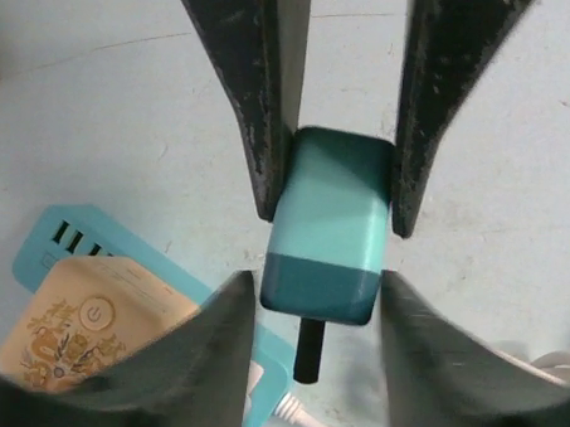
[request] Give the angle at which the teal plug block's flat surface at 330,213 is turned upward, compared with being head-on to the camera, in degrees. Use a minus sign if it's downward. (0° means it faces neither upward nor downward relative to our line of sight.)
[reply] 11
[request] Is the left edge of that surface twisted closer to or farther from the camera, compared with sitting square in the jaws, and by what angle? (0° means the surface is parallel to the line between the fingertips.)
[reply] 2 deg closer
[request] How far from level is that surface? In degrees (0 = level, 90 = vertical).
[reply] 14 deg
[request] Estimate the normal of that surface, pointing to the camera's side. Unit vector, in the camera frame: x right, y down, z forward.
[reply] [-0.04, -0.18, -0.98]
